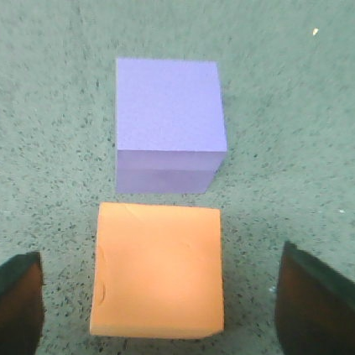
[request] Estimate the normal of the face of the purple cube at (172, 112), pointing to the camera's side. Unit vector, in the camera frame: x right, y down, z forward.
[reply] x=0.13, y=-0.40, z=-0.91
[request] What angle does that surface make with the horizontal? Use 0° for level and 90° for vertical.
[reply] 1°.
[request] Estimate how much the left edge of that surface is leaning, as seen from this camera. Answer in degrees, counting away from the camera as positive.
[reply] -8
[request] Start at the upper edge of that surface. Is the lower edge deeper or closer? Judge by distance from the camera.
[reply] Closer.
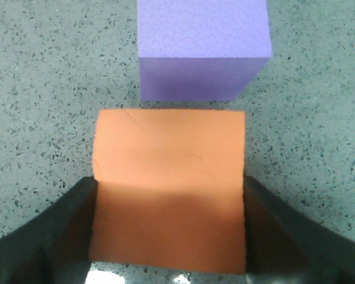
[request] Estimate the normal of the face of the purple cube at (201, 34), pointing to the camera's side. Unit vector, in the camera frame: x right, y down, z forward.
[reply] x=0.07, y=-0.18, z=-0.98
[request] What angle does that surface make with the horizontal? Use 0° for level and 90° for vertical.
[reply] 1°.
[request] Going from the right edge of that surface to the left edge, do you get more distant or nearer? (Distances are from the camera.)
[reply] Nearer.
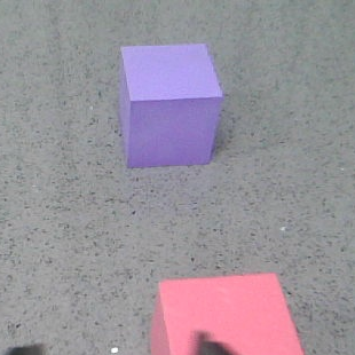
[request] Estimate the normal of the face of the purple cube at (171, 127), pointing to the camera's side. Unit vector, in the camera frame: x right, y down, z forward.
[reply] x=0.15, y=0.71, z=-0.69
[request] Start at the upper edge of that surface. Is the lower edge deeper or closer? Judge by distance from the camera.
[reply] Deeper.
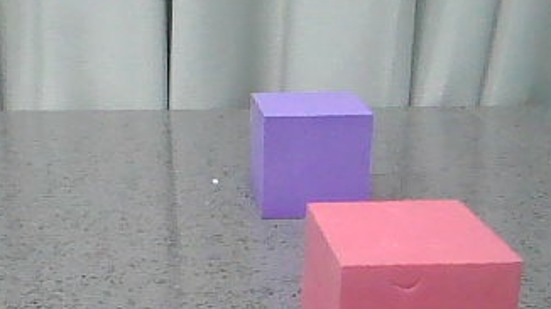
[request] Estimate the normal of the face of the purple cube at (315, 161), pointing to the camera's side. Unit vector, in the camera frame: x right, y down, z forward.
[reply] x=0.12, y=0.29, z=-0.95
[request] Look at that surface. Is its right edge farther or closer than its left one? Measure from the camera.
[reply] Farther.
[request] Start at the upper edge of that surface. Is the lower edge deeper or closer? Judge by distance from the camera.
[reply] Deeper.
